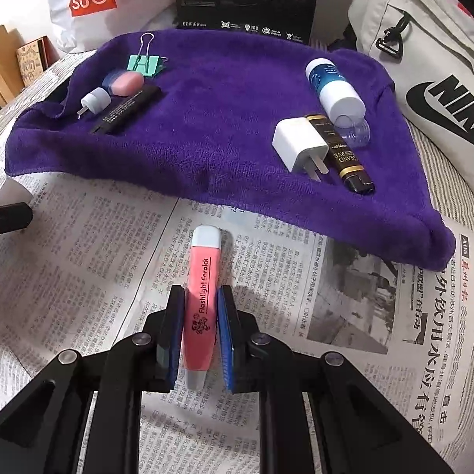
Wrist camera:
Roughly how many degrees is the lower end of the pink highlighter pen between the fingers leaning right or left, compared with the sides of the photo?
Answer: Left by 4°.
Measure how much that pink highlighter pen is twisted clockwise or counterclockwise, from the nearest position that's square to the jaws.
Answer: Clockwise by 5°.
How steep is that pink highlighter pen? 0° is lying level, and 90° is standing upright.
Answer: 3°.
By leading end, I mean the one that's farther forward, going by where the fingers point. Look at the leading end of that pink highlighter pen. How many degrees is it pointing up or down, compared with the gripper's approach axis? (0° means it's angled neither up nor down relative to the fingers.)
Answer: Up by 51°.
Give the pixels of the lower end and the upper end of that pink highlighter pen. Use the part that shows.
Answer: (196, 390) and (207, 225)
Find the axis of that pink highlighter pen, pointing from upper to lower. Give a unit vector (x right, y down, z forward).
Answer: [-0.01, 0.92, -0.40]
